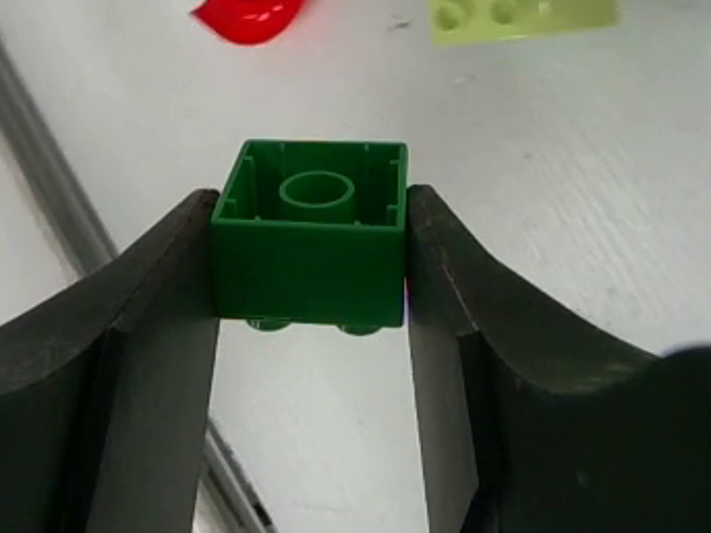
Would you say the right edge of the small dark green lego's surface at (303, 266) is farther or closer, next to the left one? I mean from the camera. Closer
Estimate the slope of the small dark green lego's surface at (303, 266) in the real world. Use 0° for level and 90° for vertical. 28°
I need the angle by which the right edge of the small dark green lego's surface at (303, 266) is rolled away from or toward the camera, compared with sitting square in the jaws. Toward the camera by 7°
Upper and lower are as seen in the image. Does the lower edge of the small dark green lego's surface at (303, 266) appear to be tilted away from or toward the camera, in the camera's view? Away from the camera
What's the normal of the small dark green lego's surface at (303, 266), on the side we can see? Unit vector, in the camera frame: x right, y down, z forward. [-0.10, 0.57, -0.81]
